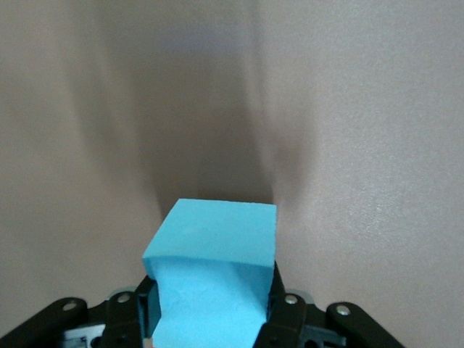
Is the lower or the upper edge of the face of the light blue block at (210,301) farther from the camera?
Lower
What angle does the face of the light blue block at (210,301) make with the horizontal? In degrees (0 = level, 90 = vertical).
3 degrees
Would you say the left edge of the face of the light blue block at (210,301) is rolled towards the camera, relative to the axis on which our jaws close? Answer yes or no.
No
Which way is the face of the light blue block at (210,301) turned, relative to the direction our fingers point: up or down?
Down
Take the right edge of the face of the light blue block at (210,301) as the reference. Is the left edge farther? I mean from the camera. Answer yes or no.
Yes
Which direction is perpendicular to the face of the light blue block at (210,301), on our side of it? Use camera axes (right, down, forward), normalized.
[-0.15, 0.30, -0.94]
